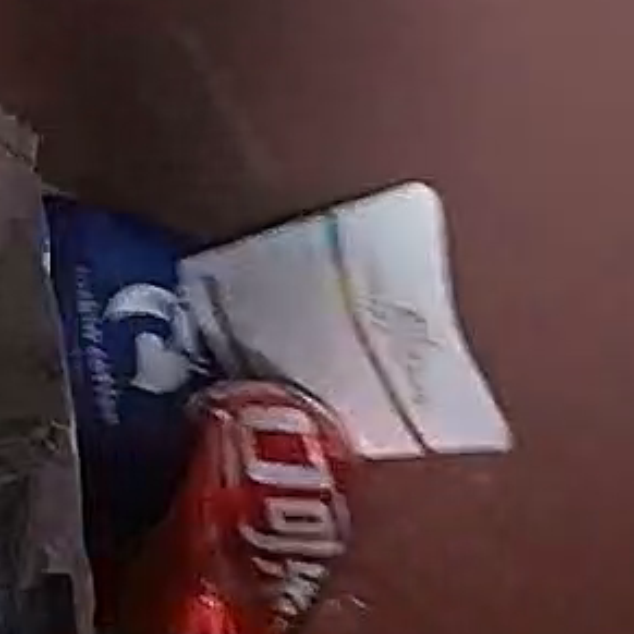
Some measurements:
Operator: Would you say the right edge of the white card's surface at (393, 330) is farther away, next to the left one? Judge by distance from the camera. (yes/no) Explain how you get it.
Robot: Normal (right, down, forward): [-0.64, 0.33, -0.69]
Result: No
